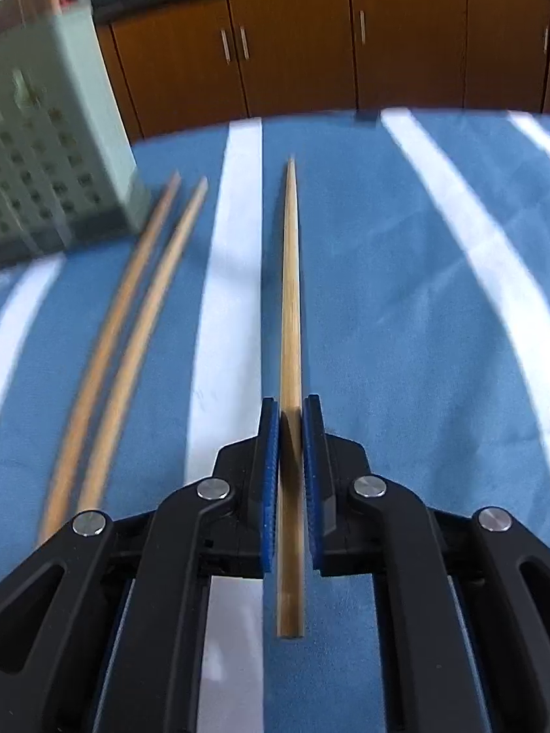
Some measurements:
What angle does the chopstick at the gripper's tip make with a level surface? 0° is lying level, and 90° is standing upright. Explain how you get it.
Ends: upper (291, 158); lower (292, 638)
Axis, lower to upper (right, down, forward): [0.03, -0.80, 0.59]
Up: [-0.14, -0.55, -0.82]
Result: 3°.
